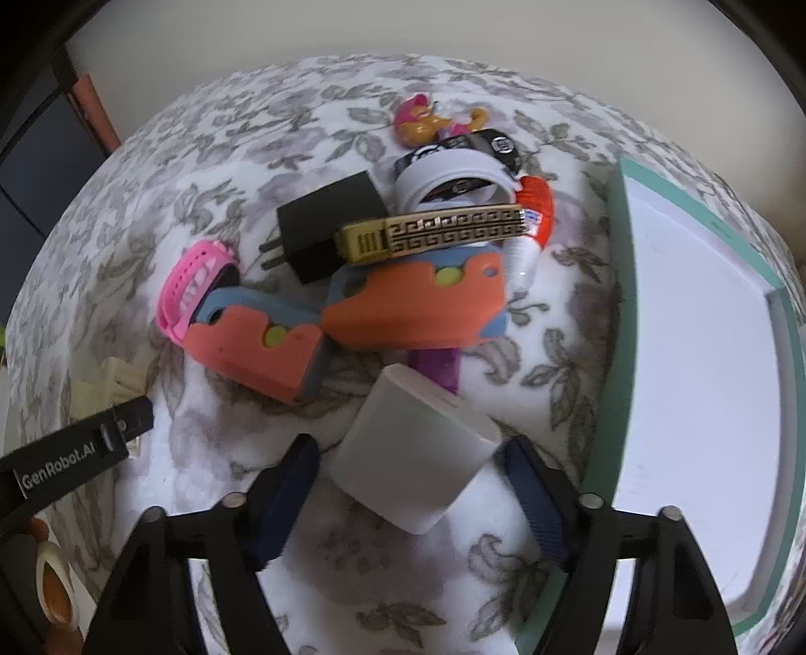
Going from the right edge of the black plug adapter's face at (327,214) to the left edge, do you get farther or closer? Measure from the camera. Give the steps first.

Normal (right, down, forward): [-0.13, -0.38, -0.92]
Result: Farther.

